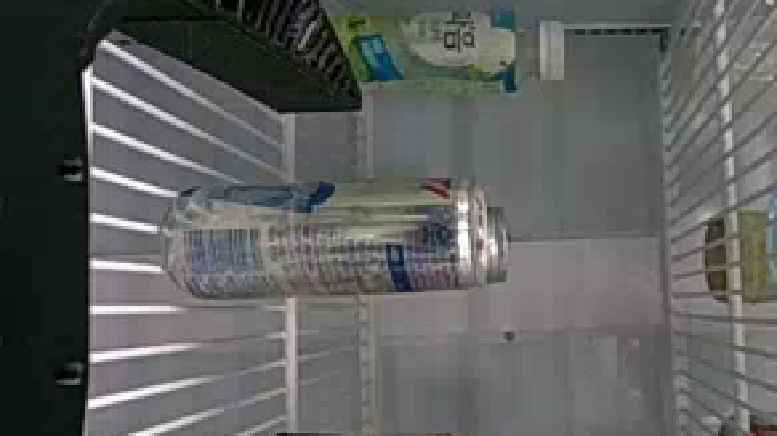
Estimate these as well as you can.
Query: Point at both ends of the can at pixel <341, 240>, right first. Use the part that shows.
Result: <489, 231> and <164, 251>
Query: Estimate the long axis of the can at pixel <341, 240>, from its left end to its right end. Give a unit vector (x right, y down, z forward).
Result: [0.97, -0.07, -0.23]
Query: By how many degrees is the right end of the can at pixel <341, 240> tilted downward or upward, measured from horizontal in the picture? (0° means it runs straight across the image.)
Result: Up by 3°
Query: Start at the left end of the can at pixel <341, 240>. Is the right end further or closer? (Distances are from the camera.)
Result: Closer
